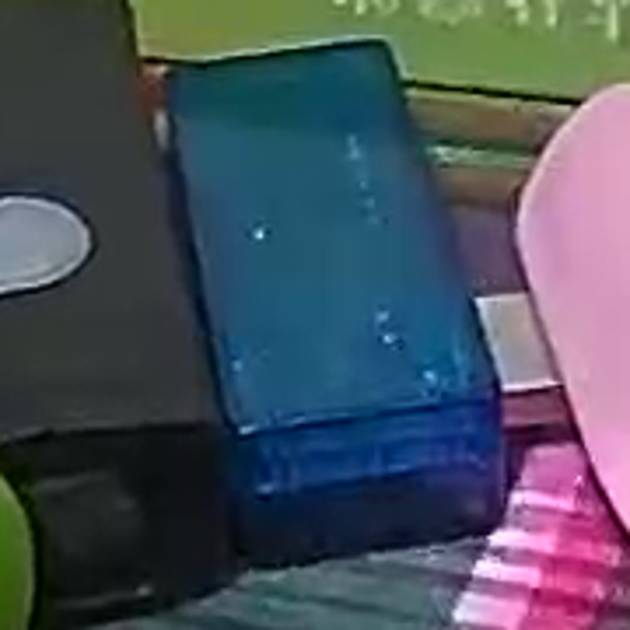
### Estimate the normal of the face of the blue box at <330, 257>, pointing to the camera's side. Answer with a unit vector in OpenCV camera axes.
[0.02, -0.77, -0.64]

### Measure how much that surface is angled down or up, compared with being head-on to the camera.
Up by 52 degrees.

